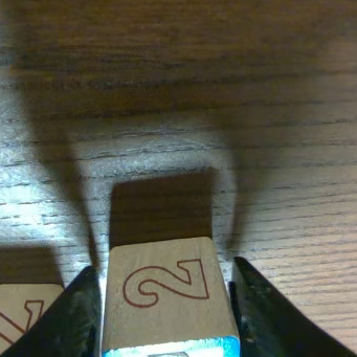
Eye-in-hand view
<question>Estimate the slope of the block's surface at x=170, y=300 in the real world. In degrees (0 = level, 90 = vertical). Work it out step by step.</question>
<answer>Normal (right, down, forward): x=-0.02, y=-0.80, z=-0.60
Up: x=0.12, y=0.54, z=-0.83
Result: 86 deg</answer>
